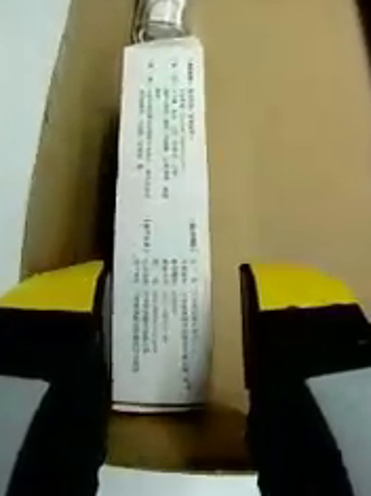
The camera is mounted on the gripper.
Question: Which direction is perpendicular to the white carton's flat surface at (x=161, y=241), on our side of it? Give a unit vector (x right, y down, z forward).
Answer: (-0.05, -0.15, -0.99)

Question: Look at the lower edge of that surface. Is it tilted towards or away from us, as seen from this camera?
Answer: towards

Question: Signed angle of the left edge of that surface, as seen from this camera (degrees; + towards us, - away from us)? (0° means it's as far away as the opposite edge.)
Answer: -6

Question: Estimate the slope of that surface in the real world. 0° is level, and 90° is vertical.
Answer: 1 degree

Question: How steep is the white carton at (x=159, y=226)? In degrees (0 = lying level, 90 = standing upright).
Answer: 0 degrees

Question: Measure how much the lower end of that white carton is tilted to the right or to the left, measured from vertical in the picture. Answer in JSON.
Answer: {"direction": "left", "degrees": 1}

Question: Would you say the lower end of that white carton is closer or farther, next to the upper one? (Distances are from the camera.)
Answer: closer

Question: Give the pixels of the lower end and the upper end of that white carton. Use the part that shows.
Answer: (x=158, y=411) and (x=161, y=38)

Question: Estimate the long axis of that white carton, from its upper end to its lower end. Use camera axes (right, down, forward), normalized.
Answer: (0.01, 0.99, -0.15)

